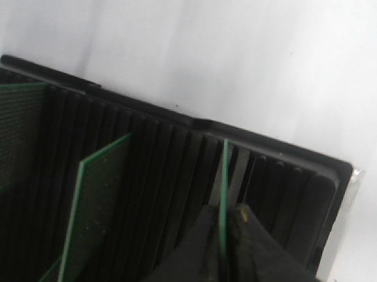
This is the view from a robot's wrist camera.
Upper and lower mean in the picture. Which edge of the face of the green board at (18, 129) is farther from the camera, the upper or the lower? Lower
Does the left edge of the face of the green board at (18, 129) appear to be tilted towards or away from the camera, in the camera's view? Towards
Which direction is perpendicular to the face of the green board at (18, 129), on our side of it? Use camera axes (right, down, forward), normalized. (0.97, 0.20, -0.13)
